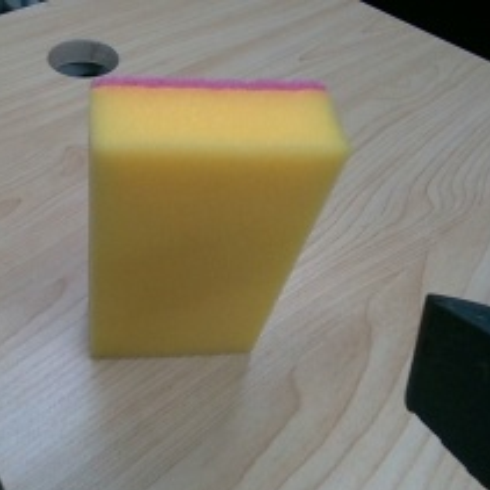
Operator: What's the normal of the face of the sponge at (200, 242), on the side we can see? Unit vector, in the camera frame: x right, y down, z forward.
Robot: [0.22, 0.75, -0.62]
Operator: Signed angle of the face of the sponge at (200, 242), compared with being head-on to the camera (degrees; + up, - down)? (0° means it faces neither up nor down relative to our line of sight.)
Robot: -49
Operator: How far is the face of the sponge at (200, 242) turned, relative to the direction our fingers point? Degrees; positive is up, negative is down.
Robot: -35
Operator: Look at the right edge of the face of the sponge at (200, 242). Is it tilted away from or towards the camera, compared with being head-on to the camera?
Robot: away
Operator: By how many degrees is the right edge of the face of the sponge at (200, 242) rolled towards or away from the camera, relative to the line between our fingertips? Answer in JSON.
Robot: {"direction": "away", "degrees": 4}
